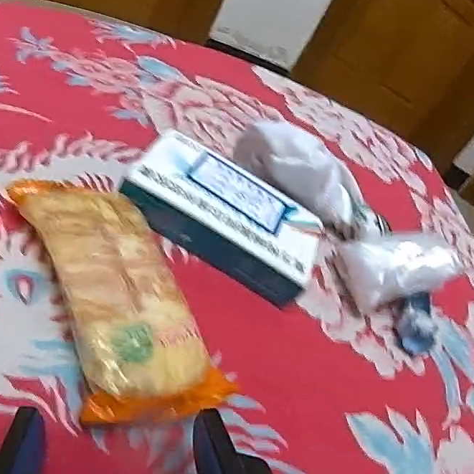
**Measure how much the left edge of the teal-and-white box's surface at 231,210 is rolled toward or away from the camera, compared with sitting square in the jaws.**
toward by 14°

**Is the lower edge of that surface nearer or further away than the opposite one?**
nearer

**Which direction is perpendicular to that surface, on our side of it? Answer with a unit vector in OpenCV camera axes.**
[0.45, -0.61, -0.66]

